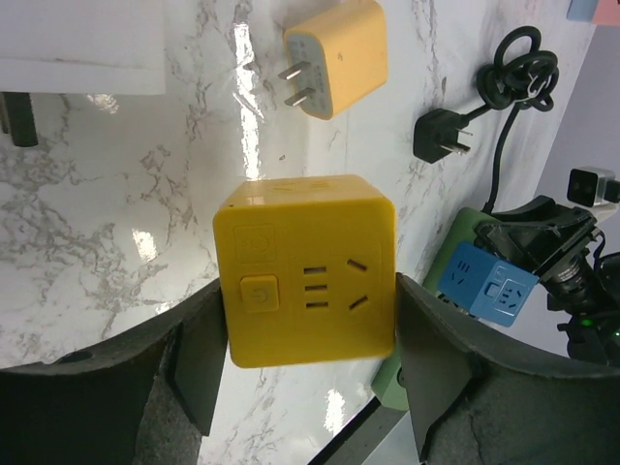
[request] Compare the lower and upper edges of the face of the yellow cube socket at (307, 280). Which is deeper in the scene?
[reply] lower
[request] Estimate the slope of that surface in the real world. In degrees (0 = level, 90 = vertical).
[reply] 42 degrees
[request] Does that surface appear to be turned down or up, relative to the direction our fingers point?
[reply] up
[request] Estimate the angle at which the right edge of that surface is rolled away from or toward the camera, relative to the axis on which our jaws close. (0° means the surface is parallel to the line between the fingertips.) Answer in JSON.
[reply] {"direction": "away", "degrees": 5}
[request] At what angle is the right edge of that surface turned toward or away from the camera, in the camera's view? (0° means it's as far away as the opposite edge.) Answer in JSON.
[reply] {"direction": "away", "degrees": 4}
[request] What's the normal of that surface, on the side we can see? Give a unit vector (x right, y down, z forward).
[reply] x=0.08, y=0.28, z=-0.96
